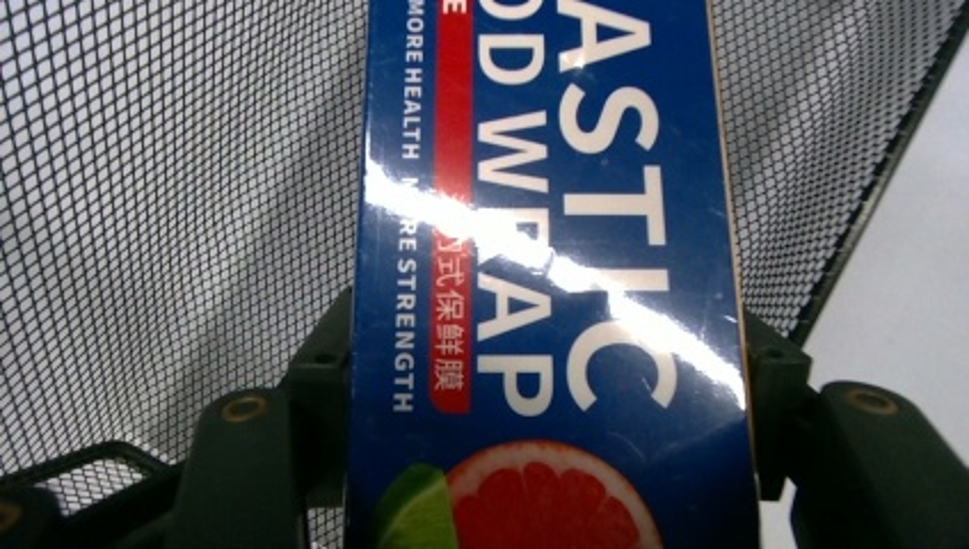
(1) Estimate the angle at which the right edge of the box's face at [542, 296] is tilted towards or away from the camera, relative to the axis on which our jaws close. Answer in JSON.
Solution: {"direction": "away", "degrees": 1}
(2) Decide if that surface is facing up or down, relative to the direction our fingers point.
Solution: up
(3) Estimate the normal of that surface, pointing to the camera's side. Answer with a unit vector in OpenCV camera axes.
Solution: (0.03, -0.17, -0.98)
